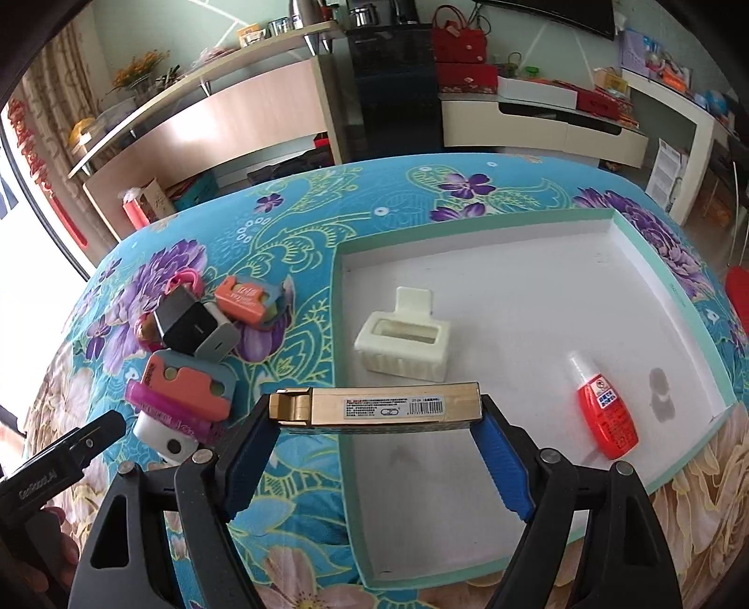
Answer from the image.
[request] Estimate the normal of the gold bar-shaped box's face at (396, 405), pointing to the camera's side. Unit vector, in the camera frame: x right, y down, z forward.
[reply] (-0.02, -0.53, -0.85)
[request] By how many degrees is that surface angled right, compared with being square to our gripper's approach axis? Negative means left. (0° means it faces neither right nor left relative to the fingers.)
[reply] -2
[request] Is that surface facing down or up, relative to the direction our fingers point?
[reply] Up.
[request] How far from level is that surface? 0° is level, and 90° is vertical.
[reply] 10°.
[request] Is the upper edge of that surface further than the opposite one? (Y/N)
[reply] Y
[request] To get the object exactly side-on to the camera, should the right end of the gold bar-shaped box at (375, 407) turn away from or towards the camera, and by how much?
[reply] Turn it away from the camera by 1°.
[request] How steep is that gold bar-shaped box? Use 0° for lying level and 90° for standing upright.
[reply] 7°.
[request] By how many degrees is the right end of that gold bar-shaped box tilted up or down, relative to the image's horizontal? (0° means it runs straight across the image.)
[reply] Up by 2°.
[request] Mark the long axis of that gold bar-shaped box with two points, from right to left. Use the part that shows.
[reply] (480, 399) and (269, 407)
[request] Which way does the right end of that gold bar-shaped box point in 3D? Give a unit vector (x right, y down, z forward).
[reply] (1.00, -0.04, 0.00)
